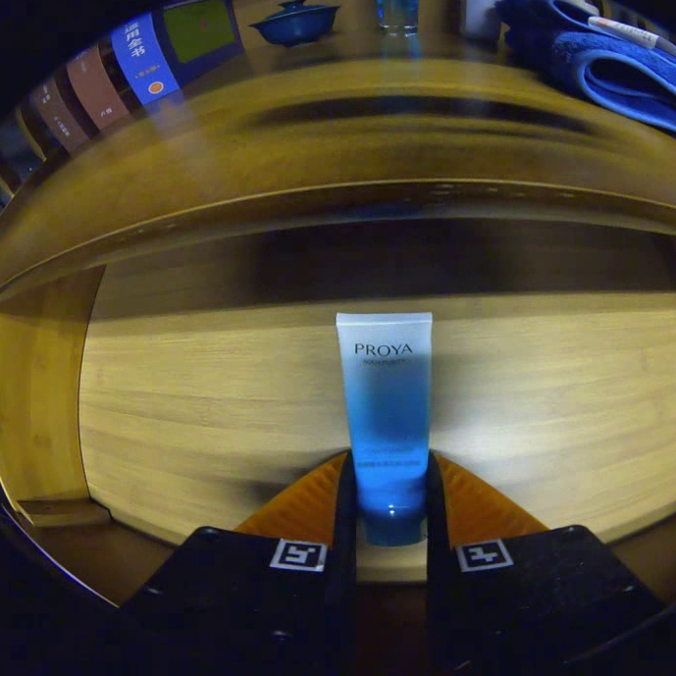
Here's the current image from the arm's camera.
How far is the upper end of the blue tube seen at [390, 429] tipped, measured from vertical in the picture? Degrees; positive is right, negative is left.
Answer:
-2
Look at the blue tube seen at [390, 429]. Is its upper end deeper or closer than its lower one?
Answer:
closer
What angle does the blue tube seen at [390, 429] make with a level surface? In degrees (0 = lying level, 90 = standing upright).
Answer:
20 degrees
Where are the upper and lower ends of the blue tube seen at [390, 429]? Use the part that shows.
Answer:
[386, 312] and [394, 545]
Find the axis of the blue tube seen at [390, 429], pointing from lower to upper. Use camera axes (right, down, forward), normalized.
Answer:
(-0.04, -0.99, -0.12)
